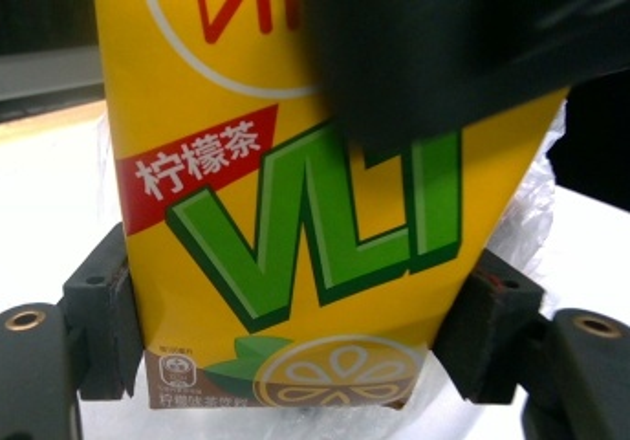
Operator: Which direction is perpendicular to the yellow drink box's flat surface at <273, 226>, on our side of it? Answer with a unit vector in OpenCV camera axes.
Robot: (0.15, 0.52, -0.84)
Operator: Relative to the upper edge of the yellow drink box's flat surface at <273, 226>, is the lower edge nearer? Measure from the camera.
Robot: No
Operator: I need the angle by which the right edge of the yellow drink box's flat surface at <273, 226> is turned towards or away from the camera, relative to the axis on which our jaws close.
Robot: 0°
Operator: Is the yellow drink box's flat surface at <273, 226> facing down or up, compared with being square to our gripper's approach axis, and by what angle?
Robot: Down by 14°
